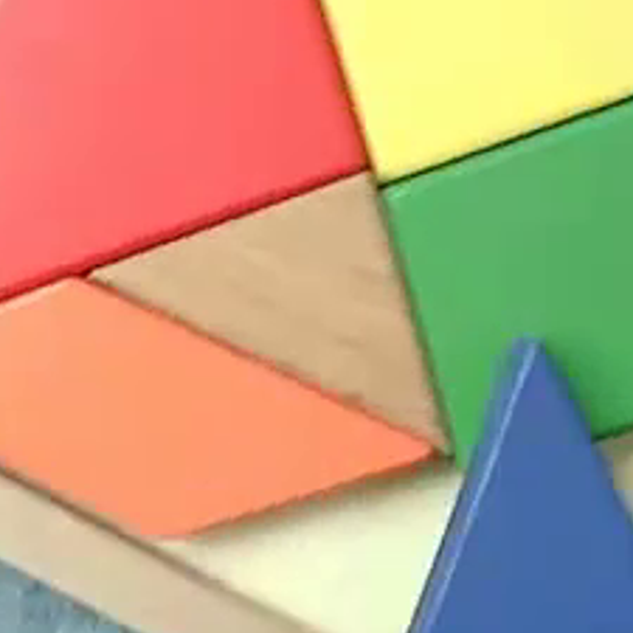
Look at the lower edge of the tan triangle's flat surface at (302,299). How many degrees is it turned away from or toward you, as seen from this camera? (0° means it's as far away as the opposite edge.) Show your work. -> Normal (right, down, forward): x=-0.01, y=0.01, z=-1.00
Result: 0°.
